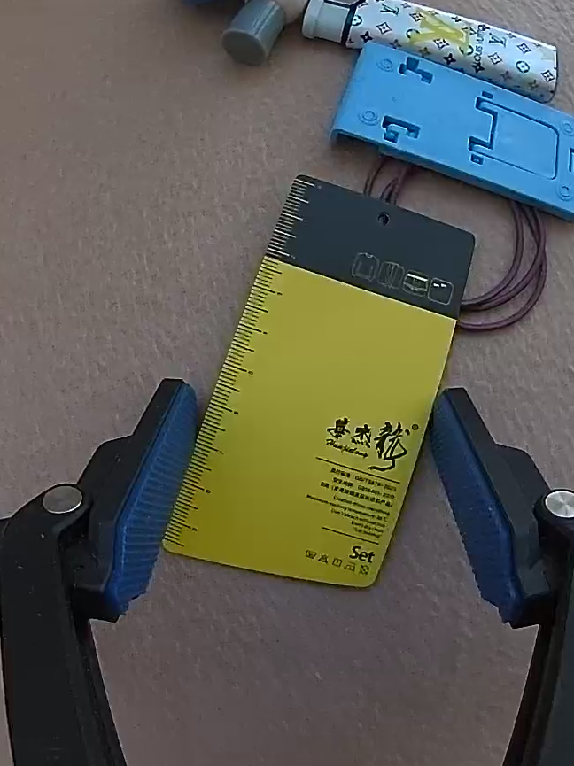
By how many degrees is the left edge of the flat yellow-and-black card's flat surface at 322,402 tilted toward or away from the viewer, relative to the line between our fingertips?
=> toward the viewer by 1°
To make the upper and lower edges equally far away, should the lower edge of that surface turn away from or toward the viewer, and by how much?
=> turn it away from the viewer by 3°
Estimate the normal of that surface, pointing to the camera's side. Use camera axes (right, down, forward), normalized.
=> (-0.01, -0.09, -1.00)
